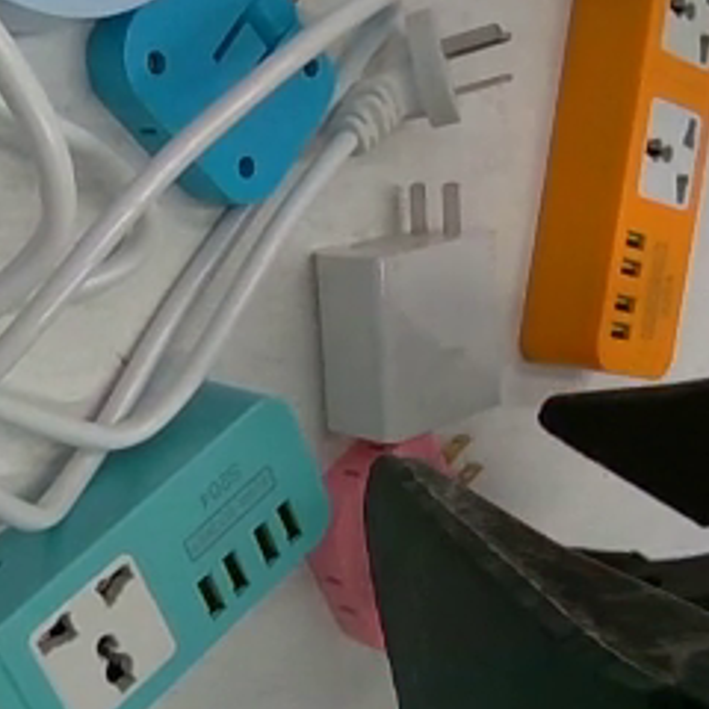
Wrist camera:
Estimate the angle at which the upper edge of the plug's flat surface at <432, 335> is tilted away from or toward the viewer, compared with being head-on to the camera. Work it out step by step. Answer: Normal (right, down, forward): x=0.73, y=0.09, z=-0.67
Result: Toward by 7 degrees
